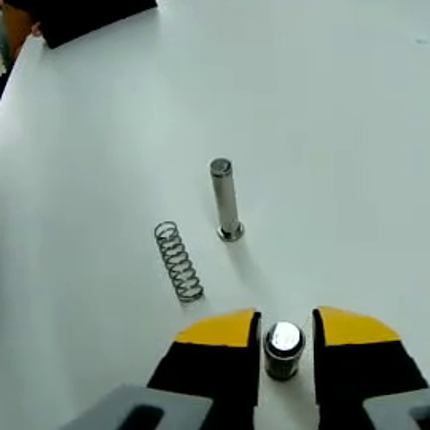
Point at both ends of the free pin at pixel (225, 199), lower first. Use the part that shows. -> (231, 241) and (219, 157)
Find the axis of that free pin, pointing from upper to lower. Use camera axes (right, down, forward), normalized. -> x=0.11, y=0.61, z=0.78
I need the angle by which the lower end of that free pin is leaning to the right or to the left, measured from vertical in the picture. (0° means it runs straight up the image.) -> To the right by 8°
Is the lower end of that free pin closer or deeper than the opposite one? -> Deeper
